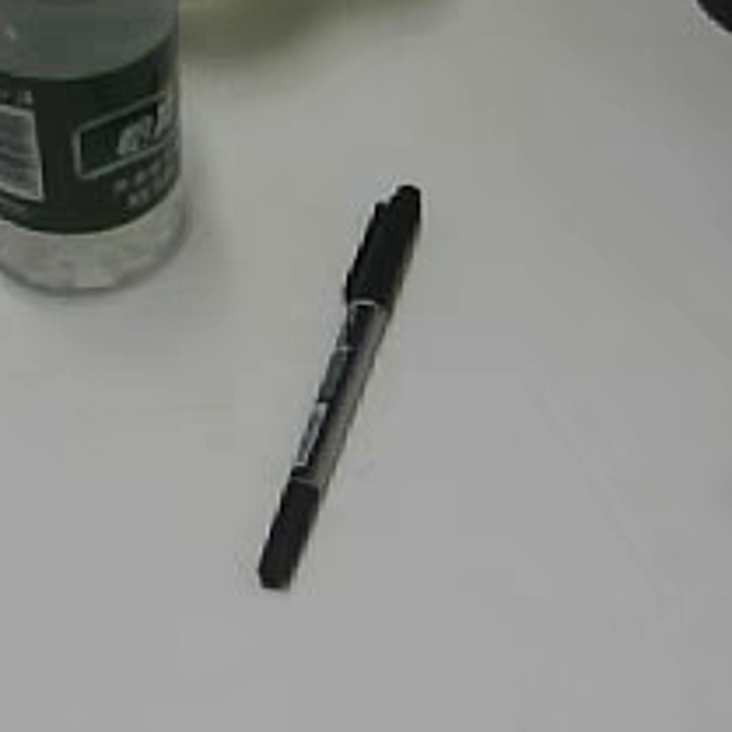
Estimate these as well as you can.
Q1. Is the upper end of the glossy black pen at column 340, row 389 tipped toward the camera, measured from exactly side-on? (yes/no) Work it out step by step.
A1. Ends: upper column 408, row 186; lower column 273, row 588
Axis, lower to upper (right, down, forward): x=0.24, y=-0.74, z=0.63
Result: no

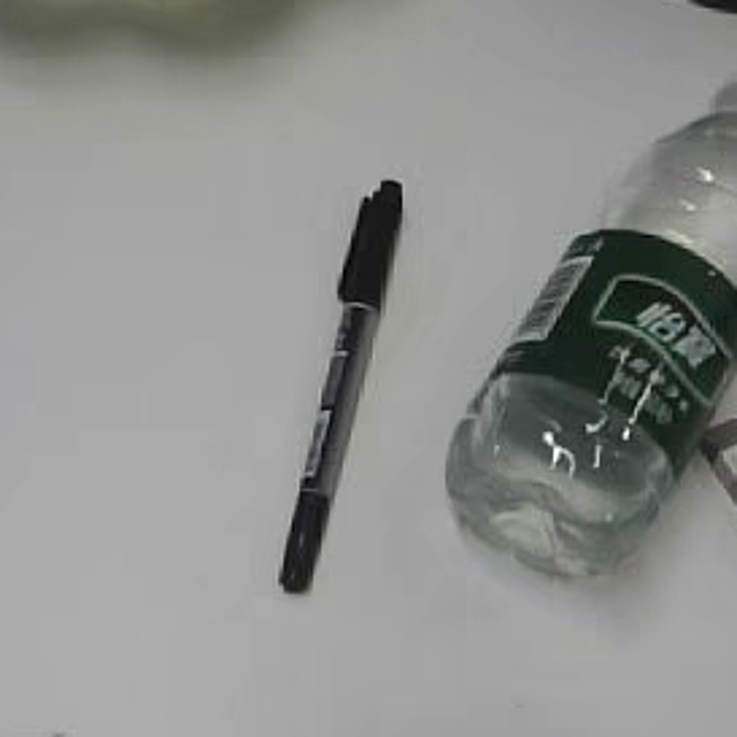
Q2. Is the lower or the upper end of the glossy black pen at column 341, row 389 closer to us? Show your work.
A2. Ends: lower column 294, row 593; upper column 388, row 180
Axis, upper to lower (right, down, forward): x=-0.19, y=0.85, z=-0.49
Result: the lower end

